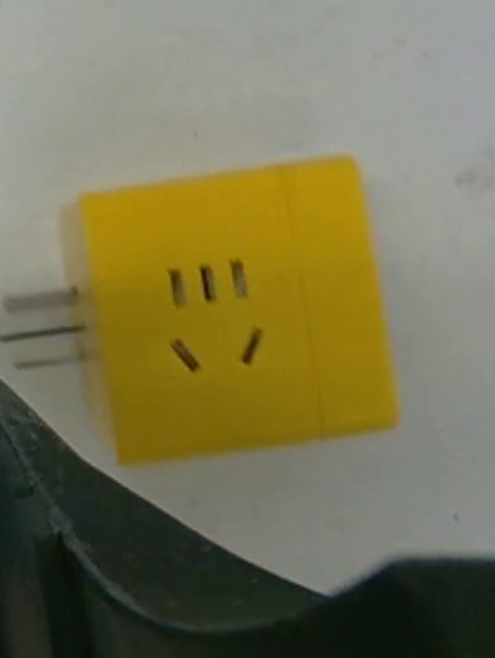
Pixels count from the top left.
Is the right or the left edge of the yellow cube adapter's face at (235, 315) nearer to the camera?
Left

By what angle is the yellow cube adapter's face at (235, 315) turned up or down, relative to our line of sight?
Down by 3 degrees

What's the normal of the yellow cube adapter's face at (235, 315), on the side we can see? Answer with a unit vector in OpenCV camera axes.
(0.26, 0.06, -0.96)

